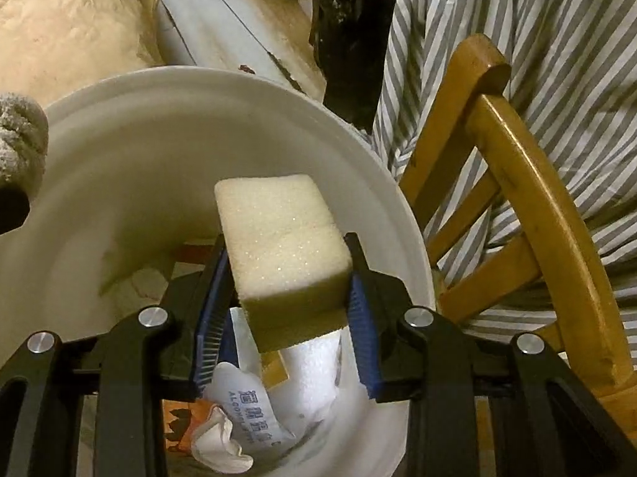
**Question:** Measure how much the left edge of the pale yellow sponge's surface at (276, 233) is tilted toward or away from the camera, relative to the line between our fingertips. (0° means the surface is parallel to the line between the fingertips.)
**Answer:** 0 deg

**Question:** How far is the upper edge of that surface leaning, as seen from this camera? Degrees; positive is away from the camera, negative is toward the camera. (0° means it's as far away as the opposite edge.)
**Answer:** 36

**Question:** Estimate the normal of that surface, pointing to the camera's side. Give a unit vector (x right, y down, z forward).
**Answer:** [0.06, -0.58, -0.81]

